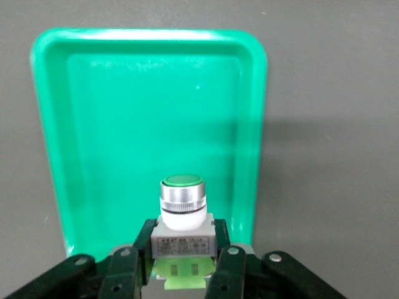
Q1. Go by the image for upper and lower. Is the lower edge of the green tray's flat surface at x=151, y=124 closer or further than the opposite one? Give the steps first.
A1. Normal (right, down, forward): x=-0.03, y=0.29, z=-0.96
Result: Further.

